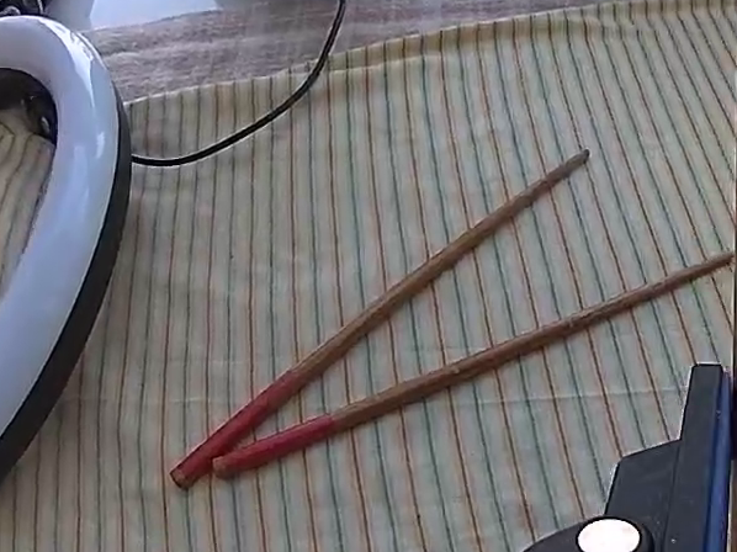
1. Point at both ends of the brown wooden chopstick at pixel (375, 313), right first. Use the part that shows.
(588, 151) and (174, 481)
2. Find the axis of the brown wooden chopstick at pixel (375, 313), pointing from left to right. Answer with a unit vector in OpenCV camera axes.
(0.78, -0.57, 0.28)
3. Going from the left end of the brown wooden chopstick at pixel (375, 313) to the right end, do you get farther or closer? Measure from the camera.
Farther.
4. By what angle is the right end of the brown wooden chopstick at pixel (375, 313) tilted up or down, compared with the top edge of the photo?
Up by 39°.
